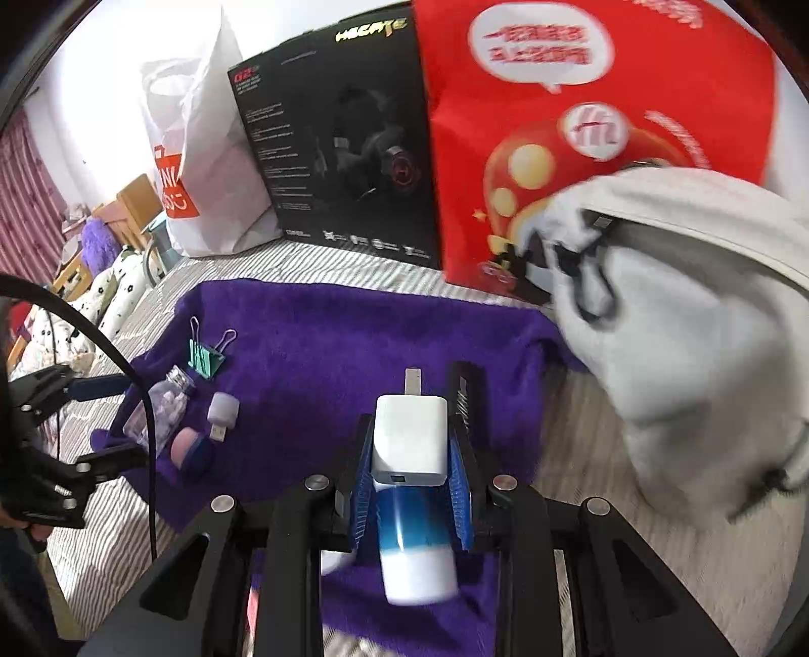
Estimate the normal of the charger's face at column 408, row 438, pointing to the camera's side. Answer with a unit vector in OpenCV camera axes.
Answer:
[-0.05, -0.56, -0.83]
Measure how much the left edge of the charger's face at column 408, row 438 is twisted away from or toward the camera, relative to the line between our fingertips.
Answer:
2 deg away
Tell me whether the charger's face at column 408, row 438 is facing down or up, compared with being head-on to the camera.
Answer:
up
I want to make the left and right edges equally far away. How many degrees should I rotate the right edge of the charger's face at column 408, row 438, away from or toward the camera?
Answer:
turn it 2 deg away from the camera
